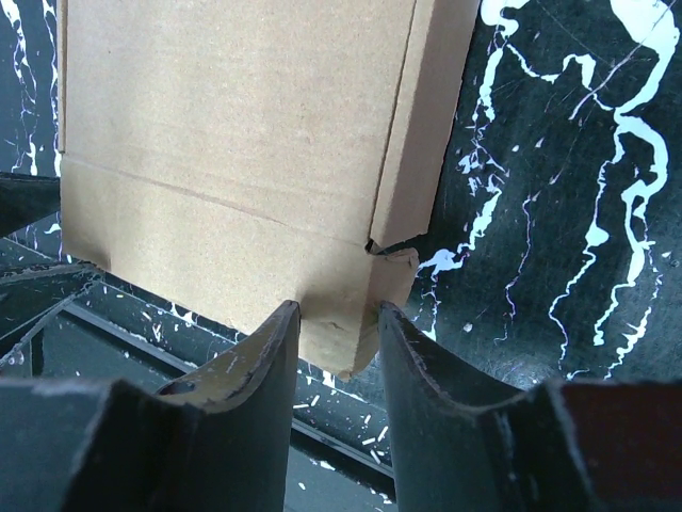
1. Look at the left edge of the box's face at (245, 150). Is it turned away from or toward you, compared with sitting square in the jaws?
Away from me
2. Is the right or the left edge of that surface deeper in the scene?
The left edge
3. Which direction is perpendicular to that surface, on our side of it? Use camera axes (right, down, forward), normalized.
[-0.48, 0.13, -0.87]
